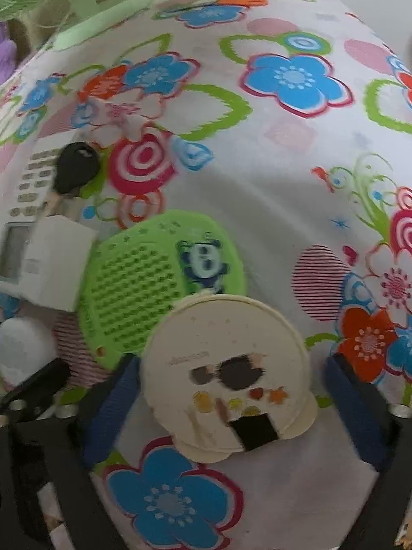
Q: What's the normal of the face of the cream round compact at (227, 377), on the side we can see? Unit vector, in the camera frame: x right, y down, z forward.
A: x=-0.11, y=-0.09, z=-0.99
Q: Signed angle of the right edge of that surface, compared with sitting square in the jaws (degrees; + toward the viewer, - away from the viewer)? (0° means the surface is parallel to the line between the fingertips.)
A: 0
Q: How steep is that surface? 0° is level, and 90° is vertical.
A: 8°
